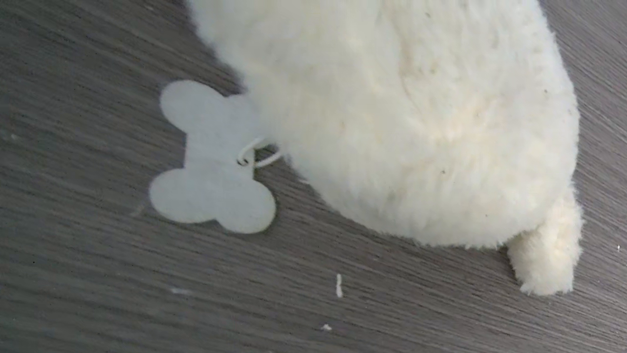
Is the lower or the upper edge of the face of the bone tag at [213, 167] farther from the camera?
upper

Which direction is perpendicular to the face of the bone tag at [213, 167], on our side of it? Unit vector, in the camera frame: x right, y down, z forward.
x=0.05, y=-0.48, z=-0.87

